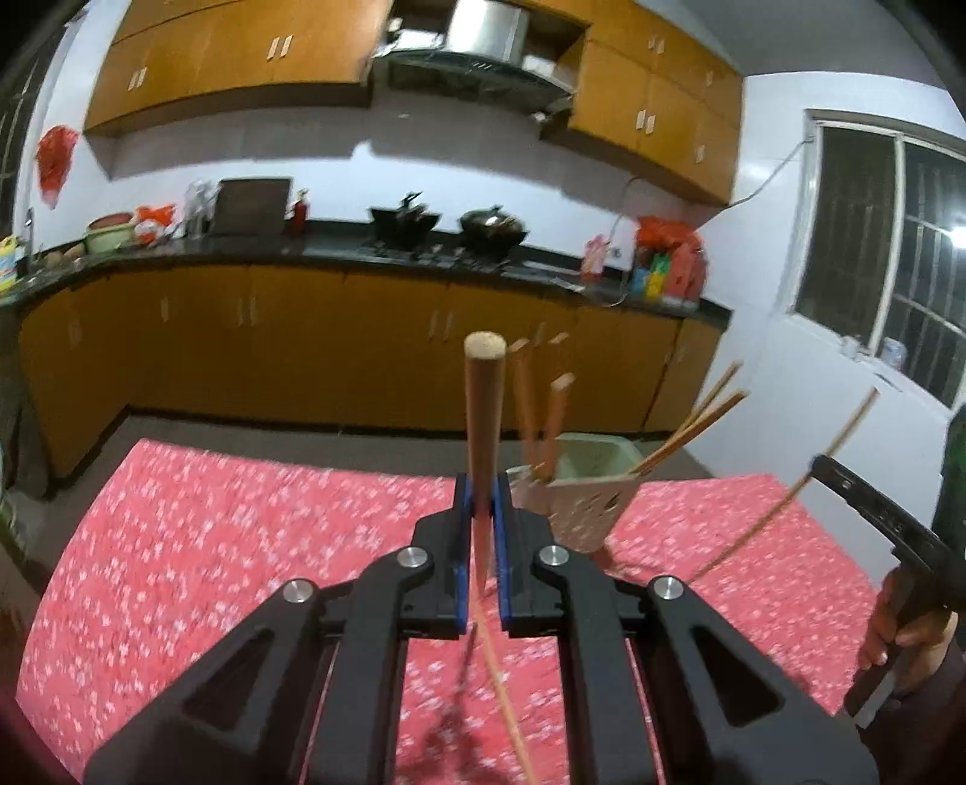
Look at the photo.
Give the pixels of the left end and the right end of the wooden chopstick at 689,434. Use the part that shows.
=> 630,475 and 745,389
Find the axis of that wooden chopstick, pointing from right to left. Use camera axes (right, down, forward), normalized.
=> [-0.48, 0.59, 0.65]
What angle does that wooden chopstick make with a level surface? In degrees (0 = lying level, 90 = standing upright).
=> 64°
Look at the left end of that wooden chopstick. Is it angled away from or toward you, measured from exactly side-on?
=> Away from me
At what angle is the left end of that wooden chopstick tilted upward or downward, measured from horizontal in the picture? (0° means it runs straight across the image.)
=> 37° downward
